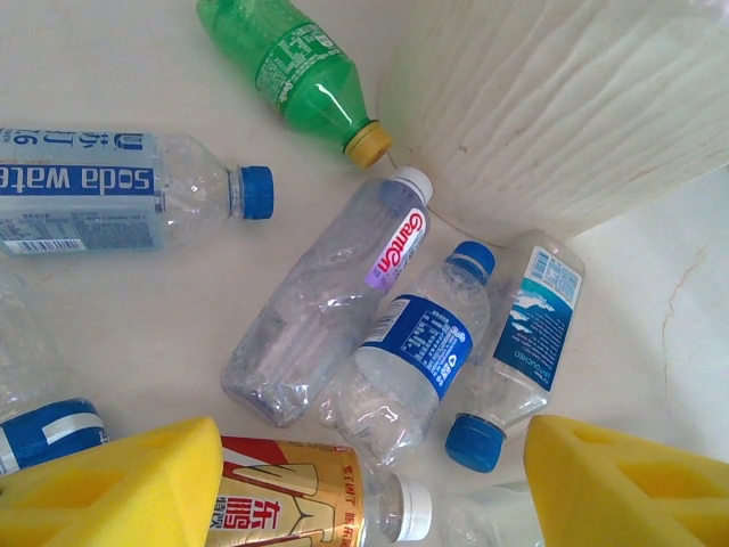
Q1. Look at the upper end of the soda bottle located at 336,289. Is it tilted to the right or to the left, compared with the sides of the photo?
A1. to the right

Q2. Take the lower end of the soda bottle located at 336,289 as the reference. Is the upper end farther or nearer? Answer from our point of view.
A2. farther

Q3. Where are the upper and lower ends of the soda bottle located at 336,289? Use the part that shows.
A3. 422,173 and 247,409

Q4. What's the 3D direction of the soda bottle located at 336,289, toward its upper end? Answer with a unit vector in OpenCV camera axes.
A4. x=0.53, y=-0.74, z=0.41

